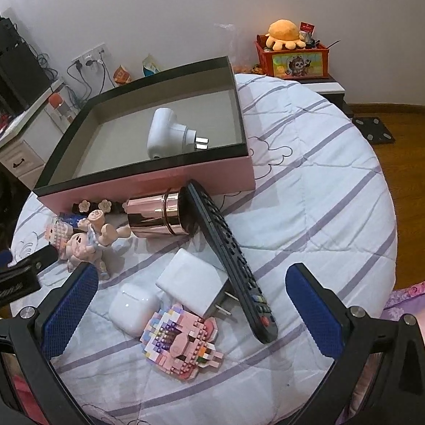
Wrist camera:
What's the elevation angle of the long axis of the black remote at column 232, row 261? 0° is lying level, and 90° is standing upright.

2 degrees

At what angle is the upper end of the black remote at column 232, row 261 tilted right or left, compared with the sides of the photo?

28 degrees left

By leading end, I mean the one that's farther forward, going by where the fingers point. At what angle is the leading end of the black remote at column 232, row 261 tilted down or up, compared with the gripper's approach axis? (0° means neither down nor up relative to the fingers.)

34 degrees up

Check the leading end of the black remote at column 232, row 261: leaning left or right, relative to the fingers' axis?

left

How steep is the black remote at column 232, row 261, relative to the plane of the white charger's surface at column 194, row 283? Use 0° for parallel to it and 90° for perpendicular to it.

2 degrees

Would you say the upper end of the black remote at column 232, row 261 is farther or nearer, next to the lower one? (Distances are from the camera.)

farther

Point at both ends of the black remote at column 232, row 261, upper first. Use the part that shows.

column 189, row 181 and column 273, row 341

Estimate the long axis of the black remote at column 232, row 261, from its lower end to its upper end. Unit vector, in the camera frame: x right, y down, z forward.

(-0.41, -0.74, 0.54)

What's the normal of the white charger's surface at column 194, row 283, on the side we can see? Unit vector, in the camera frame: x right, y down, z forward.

(-0.23, -0.51, -0.83)

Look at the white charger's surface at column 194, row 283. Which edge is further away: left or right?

left

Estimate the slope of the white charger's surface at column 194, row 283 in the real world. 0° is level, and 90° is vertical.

1 degree

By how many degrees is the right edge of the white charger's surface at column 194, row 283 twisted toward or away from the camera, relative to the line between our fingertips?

18 degrees toward

